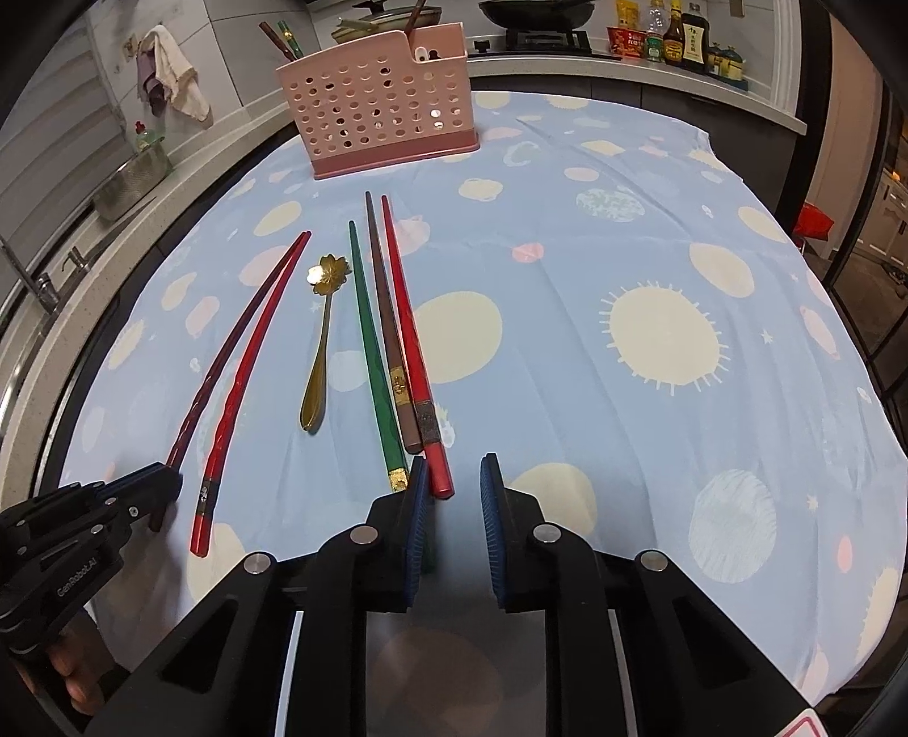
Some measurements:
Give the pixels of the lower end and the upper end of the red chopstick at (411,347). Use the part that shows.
(445,498) and (383,195)
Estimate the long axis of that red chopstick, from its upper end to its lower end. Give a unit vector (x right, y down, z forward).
x=0.22, y=0.77, z=-0.60
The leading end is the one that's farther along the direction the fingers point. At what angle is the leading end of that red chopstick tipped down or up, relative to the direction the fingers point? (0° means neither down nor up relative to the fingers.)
40 deg up
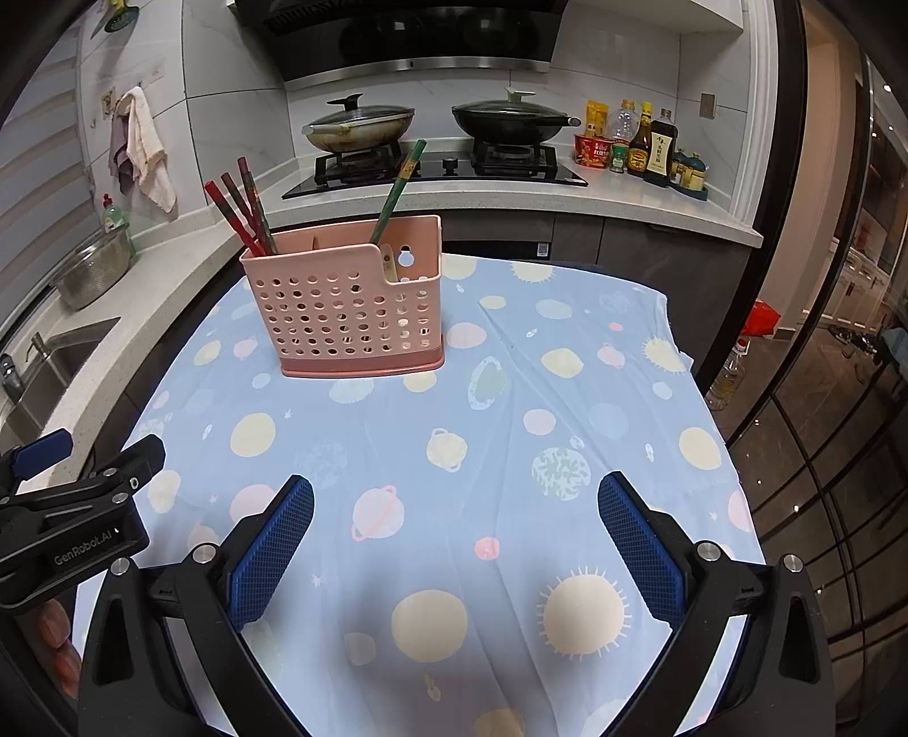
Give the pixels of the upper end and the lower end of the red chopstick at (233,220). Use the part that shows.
(207,181) and (260,258)
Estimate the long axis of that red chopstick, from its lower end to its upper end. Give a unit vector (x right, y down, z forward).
x=-0.16, y=-0.48, z=-0.86
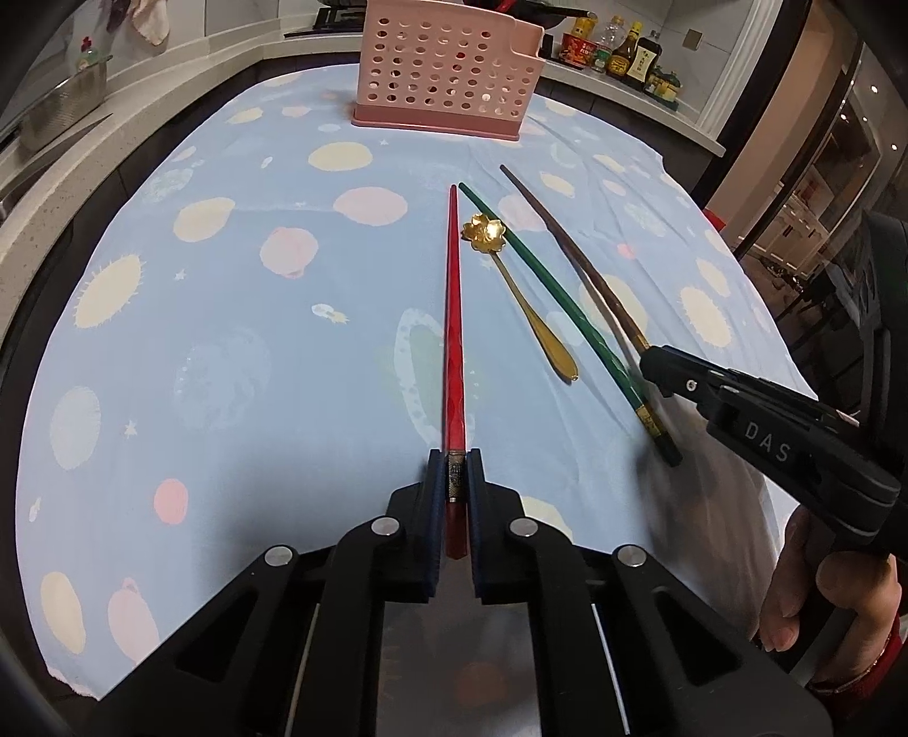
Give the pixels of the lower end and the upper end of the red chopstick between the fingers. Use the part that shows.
(455,559) and (453,185)
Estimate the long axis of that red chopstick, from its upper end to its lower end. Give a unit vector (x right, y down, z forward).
x=0.00, y=0.83, z=-0.56
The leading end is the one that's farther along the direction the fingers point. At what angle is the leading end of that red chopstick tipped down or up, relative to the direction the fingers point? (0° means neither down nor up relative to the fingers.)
40 deg up
